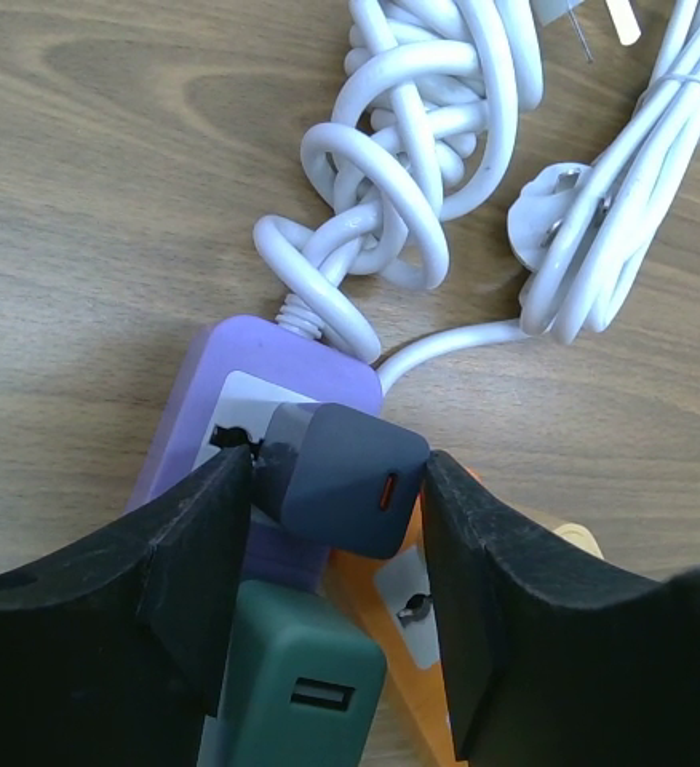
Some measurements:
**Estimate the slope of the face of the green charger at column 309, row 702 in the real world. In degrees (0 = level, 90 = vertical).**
1°

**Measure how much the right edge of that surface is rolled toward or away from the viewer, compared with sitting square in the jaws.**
away by 22°

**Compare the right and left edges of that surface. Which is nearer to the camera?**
left

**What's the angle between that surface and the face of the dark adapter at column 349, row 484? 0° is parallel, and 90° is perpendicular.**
2°

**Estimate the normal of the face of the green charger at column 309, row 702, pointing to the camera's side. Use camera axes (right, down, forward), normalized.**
(0.36, -0.01, -0.93)

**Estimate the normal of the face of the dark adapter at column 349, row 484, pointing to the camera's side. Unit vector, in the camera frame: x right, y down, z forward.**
(0.36, 0.03, -0.93)

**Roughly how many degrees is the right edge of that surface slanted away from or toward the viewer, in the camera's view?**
away by 21°

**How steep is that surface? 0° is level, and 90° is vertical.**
1°

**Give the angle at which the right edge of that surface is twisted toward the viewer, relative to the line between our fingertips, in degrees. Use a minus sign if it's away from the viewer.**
-22

